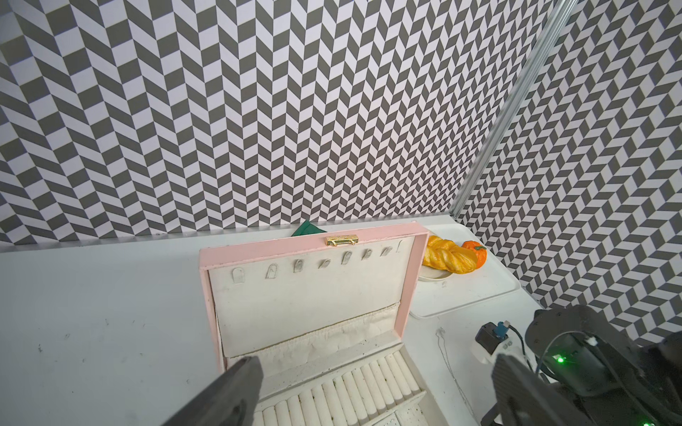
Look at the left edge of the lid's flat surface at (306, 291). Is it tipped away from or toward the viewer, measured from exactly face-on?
toward the viewer
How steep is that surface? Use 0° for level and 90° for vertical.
82 degrees
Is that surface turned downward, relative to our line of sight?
yep
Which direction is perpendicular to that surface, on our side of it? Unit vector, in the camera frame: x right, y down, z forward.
[0.38, 0.47, -0.80]
